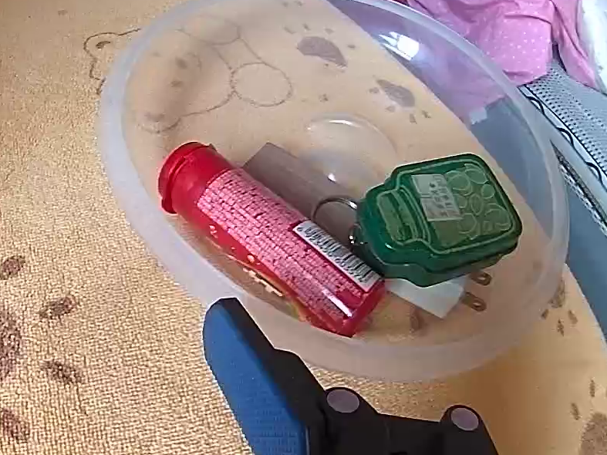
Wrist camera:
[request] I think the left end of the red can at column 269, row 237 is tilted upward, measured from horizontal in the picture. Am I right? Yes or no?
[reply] yes
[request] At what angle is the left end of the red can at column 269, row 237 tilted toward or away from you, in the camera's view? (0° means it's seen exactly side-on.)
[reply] away from me by 18°
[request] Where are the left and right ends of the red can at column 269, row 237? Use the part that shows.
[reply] column 167, row 158 and column 366, row 319
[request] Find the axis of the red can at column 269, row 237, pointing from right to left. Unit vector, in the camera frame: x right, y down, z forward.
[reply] (-0.78, -0.57, 0.24)
